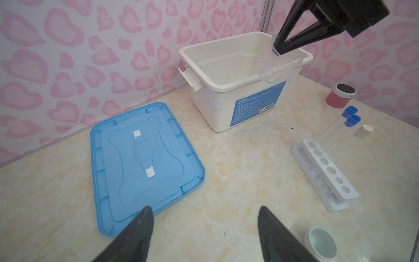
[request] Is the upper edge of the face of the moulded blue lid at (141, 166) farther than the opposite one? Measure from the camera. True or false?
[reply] True.
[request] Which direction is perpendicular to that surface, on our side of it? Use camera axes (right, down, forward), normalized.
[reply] (0.02, -0.66, -0.75)
